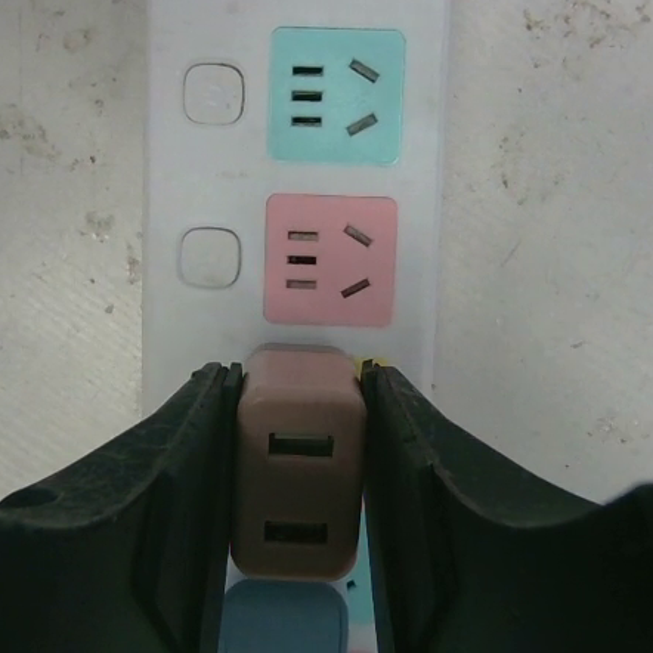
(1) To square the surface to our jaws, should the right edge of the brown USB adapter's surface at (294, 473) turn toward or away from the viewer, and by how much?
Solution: Turn it 2 degrees toward the viewer
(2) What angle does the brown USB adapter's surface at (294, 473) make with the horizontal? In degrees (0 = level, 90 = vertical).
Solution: 3 degrees
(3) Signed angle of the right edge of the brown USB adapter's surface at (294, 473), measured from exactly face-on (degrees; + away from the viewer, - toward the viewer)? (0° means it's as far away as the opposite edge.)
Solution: 1
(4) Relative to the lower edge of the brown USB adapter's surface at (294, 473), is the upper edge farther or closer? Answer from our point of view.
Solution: Closer
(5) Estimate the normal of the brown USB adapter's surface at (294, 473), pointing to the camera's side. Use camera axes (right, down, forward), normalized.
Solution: [0.07, 0.16, -0.99]
